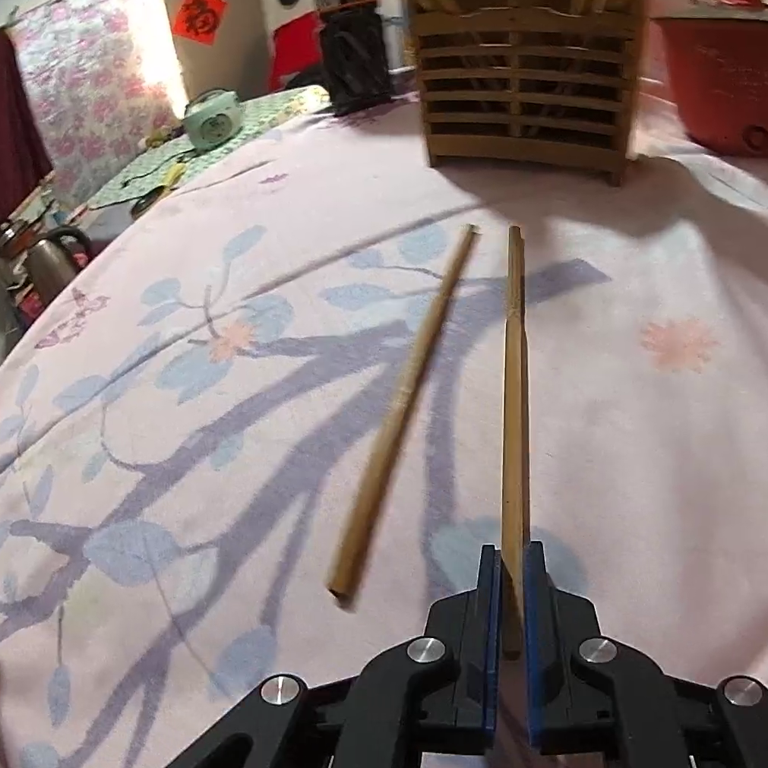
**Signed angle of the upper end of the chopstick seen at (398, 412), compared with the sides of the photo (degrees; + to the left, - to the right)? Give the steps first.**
Ends: upper (473, 225); lower (338, 604)
Result: -20

